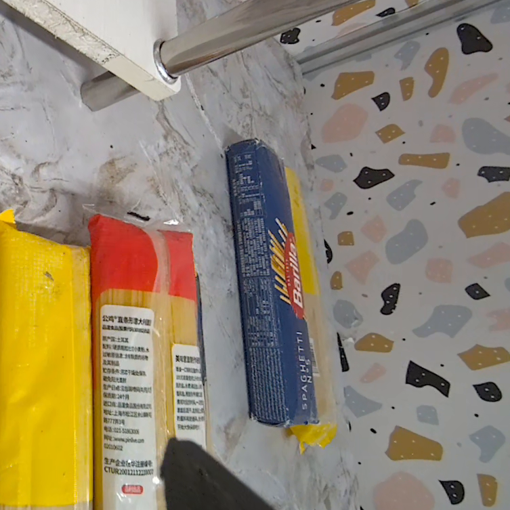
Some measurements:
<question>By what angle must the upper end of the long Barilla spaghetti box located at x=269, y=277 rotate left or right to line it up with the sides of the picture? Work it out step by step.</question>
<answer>Ends: upper x=250, y=139; lower x=289, y=427
Result: turn it 8 degrees right</answer>
